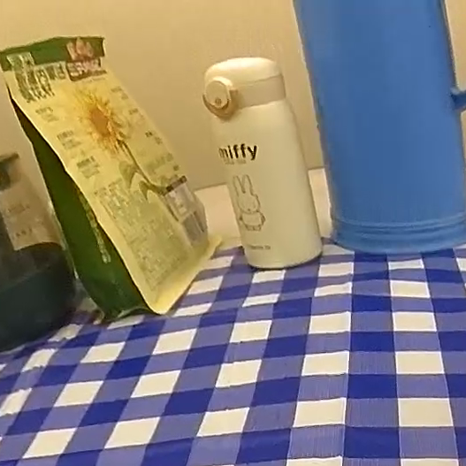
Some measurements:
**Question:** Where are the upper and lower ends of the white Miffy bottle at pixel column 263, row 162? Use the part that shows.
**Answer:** column 236, row 57 and column 288, row 268

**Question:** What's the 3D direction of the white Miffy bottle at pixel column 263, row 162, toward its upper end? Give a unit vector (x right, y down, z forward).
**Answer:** x=-0.23, y=-0.94, z=-0.27

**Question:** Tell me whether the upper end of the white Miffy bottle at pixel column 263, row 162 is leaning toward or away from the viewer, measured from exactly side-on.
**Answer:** toward

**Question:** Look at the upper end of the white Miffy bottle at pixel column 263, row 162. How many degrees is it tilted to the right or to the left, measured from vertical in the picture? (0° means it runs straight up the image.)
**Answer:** left by 14 degrees

